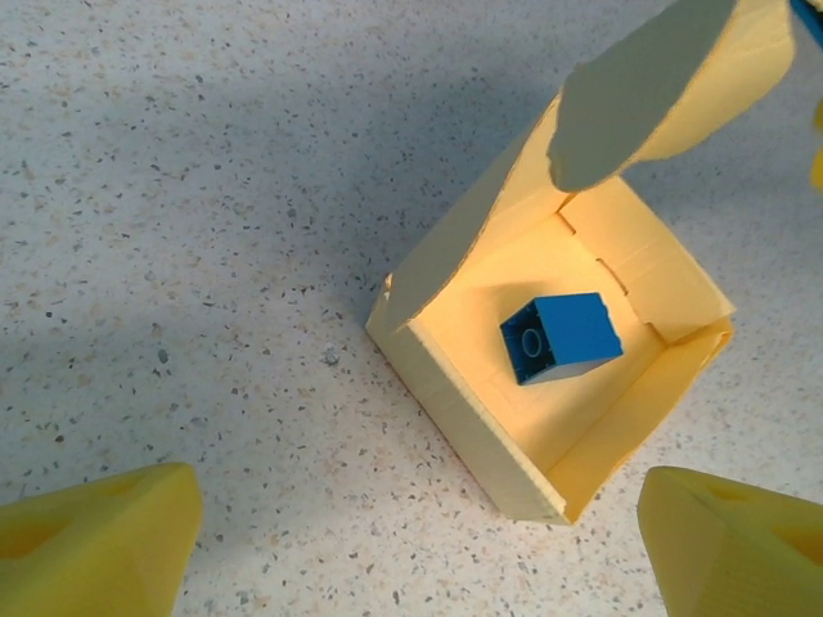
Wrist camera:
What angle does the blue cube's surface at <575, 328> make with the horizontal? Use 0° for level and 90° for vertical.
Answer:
2°.
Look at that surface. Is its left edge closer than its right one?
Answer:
Yes.
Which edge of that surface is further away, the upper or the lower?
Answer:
The upper edge.
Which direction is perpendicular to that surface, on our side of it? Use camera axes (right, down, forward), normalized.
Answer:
[0.33, -0.37, -0.87]
